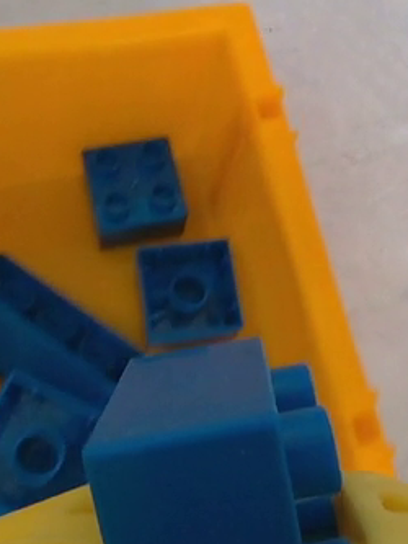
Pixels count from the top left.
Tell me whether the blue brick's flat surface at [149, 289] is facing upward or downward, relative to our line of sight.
up
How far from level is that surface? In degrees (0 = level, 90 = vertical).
3 deg
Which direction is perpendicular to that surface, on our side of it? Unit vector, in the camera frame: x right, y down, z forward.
x=0.08, y=-0.24, z=-0.97
